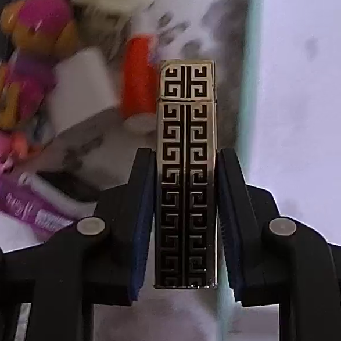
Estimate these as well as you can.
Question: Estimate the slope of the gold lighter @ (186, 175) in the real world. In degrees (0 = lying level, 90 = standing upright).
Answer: 4 degrees

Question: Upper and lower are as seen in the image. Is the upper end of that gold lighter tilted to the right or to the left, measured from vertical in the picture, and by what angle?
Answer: right by 1 degree

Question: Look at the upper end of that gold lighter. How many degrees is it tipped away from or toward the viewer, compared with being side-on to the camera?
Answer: away by 4 degrees

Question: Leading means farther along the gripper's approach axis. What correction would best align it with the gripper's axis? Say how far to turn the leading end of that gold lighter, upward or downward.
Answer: turn it down by 54 degrees

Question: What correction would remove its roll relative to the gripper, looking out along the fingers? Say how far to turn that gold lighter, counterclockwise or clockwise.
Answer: turn it CCW by 1 degree

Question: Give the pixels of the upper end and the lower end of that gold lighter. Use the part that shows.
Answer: (187, 59) and (184, 289)

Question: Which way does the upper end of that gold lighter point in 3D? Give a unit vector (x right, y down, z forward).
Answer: (0.02, -1.00, 0.07)

